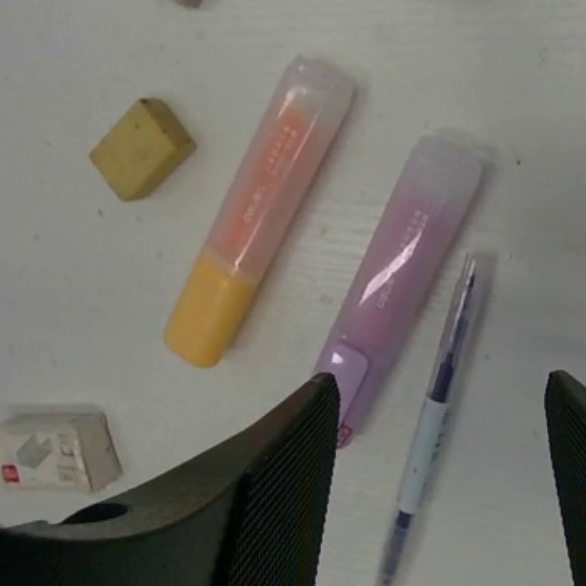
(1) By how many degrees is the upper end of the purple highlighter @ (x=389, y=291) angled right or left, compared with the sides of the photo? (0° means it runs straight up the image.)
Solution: 23 deg right
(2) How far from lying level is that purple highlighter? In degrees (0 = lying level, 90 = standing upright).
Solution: 5 deg
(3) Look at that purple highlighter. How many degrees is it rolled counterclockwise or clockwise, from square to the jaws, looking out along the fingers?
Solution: 27 deg clockwise
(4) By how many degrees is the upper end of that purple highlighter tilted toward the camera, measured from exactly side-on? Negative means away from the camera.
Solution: 20
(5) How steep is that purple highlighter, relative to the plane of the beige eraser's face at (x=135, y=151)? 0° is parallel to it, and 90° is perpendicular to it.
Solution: 4 deg
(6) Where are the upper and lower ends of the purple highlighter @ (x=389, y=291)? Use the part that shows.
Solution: (x=453, y=144) and (x=325, y=439)
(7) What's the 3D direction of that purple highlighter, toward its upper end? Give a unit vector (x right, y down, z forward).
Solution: x=0.33, y=-0.87, z=-0.37
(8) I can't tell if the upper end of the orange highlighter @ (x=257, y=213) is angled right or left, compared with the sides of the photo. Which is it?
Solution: right
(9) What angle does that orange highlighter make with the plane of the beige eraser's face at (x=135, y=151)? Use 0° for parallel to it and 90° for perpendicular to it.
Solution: 5 deg
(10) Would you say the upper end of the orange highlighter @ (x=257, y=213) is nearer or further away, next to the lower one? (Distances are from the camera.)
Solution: nearer
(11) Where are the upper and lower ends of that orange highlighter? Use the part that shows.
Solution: (x=329, y=66) and (x=186, y=362)
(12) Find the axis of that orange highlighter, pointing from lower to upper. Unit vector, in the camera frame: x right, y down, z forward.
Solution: x=0.42, y=-0.82, z=-0.39
